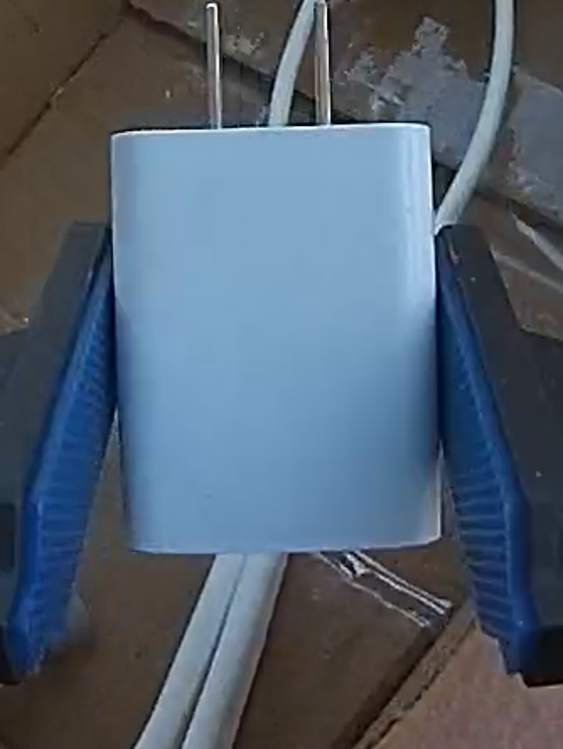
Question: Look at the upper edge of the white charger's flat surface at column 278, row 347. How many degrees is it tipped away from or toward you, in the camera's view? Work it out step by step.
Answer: Normal (right, down, forward): x=-0.01, y=0.13, z=-0.99
Result: 6° toward me

